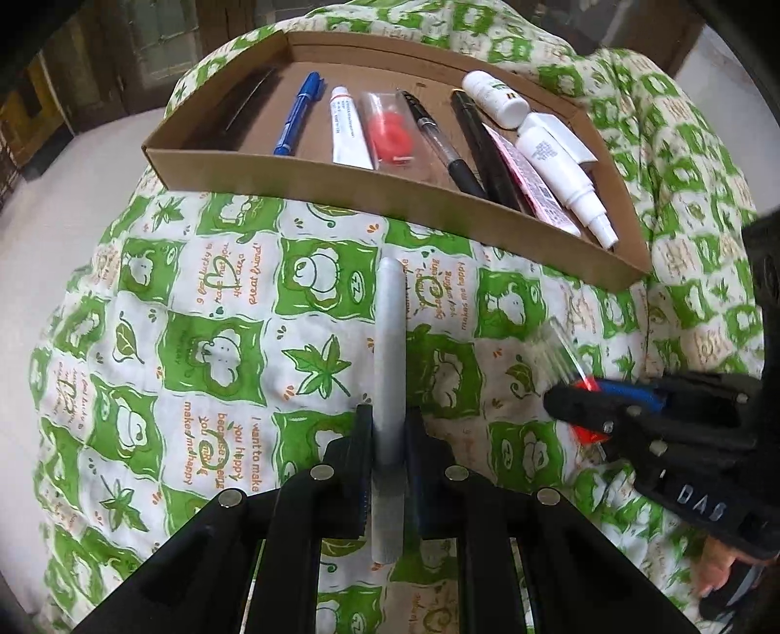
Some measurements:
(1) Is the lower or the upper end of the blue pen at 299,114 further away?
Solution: the upper end
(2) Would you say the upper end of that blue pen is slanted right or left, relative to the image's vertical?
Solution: right
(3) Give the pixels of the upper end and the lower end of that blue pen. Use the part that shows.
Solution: 319,73 and 281,156
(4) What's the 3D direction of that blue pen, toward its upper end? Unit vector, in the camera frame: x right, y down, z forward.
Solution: x=0.03, y=-0.94, z=0.33
